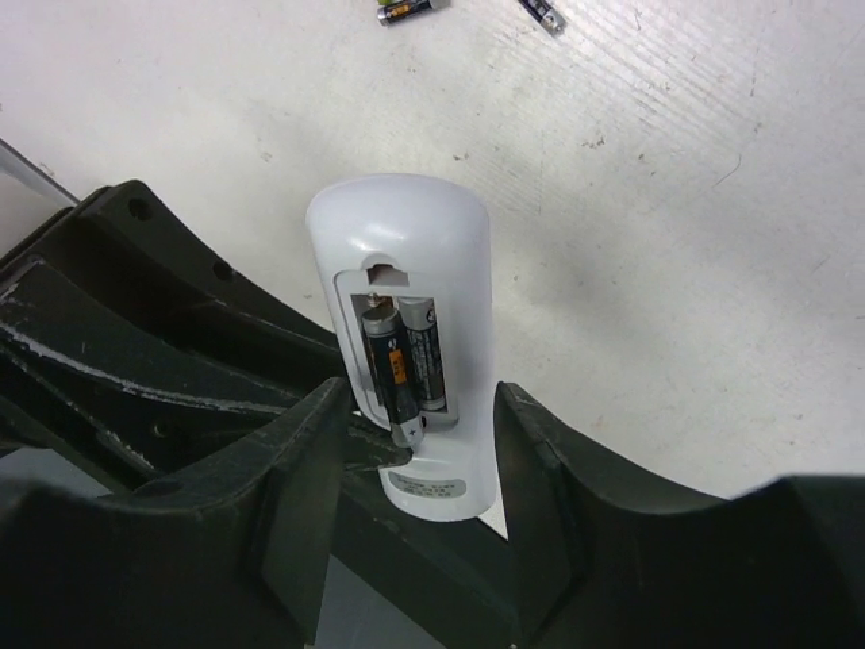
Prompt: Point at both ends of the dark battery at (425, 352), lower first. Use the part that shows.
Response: (434, 409) and (415, 295)

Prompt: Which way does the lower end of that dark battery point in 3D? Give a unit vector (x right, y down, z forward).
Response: (0.11, 0.75, 0.66)

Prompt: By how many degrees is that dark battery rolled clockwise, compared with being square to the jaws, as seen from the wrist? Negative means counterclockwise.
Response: -7

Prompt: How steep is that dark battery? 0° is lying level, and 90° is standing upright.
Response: 22°

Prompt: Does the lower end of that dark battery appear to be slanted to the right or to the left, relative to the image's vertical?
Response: to the right

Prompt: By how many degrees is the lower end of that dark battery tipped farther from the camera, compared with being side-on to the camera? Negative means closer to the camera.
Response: 45

